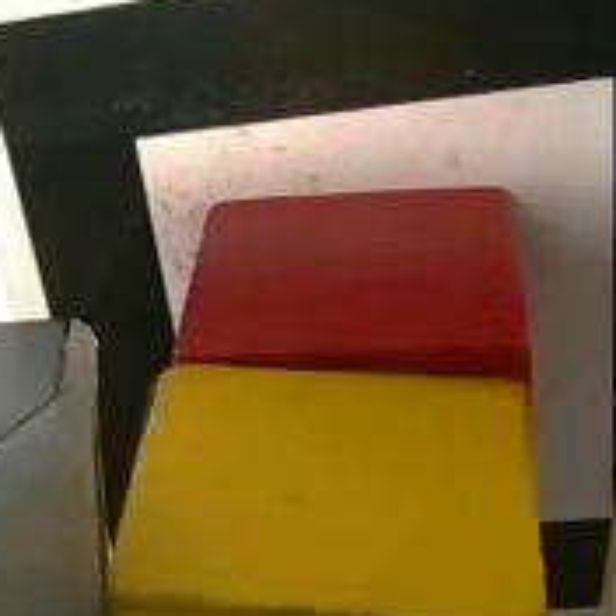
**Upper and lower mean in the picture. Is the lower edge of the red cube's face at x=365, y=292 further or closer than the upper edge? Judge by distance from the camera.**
closer

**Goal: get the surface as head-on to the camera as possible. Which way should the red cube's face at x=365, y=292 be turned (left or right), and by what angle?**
turn it 2 degrees right

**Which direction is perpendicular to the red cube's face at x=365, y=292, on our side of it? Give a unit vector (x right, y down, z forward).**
x=-0.04, y=-0.86, z=-0.51

